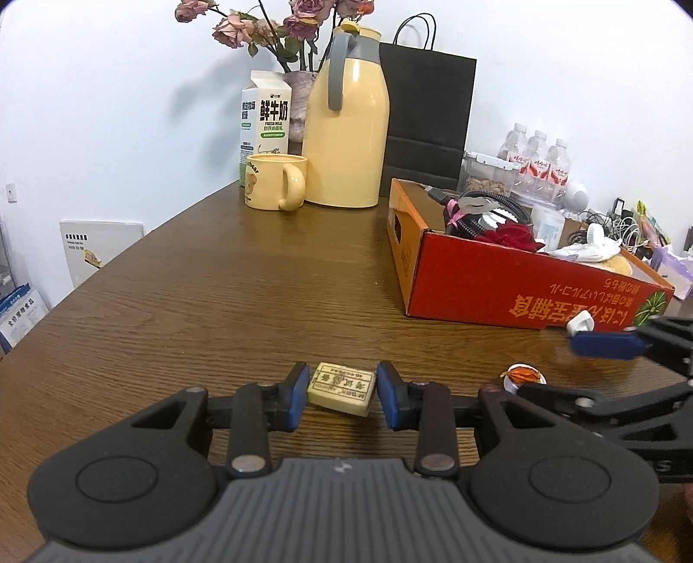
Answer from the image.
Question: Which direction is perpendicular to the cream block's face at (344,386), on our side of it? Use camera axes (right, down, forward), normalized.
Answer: (0.02, -0.74, -0.67)

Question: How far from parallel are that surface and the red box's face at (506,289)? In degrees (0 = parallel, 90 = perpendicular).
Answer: 79 deg

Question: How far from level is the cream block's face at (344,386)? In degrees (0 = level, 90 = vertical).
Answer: 15 deg

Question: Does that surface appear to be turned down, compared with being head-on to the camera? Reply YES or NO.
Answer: NO

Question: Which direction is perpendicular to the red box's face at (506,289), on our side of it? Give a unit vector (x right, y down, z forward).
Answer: (-0.05, 0.52, -0.85)

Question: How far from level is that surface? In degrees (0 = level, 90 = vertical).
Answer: 87 deg

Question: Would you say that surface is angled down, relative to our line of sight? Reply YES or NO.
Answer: YES

